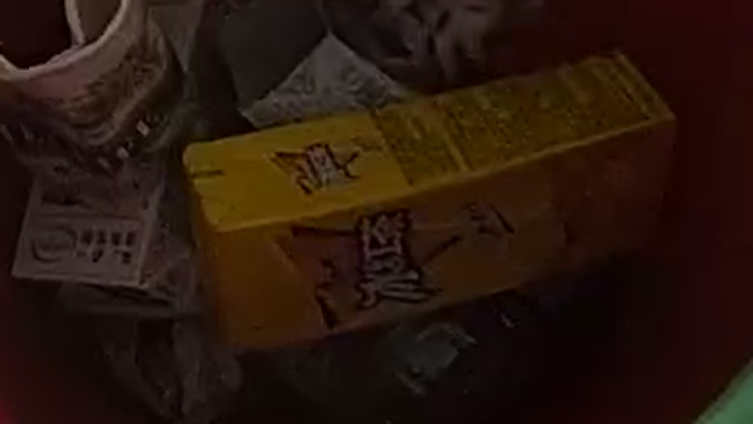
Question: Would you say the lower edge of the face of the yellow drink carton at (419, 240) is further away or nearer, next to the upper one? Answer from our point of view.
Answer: further away

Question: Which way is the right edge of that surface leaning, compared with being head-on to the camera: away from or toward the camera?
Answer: away

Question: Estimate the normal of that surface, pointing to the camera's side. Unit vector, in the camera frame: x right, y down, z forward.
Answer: x=0.37, y=0.61, z=-0.70

